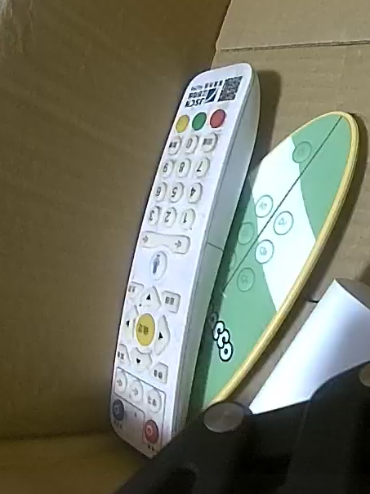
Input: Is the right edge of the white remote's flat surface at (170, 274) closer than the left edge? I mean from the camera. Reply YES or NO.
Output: YES
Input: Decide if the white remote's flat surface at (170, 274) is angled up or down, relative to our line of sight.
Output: up
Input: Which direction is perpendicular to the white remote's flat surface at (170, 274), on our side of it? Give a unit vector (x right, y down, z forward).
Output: (-0.68, -0.26, -0.69)
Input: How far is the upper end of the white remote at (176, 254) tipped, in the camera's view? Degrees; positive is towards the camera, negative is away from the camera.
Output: -5
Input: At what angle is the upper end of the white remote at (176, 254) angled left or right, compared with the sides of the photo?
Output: 13 degrees right
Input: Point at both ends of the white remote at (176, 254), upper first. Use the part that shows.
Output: (237, 60) and (145, 454)
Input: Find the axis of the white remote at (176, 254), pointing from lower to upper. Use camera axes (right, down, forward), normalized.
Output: (0.27, -0.96, 0.10)
